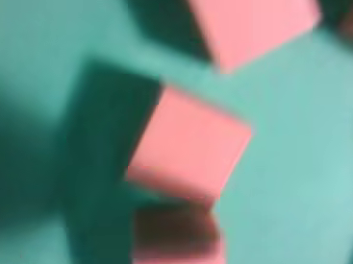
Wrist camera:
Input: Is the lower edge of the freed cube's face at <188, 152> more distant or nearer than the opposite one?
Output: More distant
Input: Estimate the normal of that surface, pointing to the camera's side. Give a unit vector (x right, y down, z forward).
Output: x=0.07, y=0.27, z=-0.96
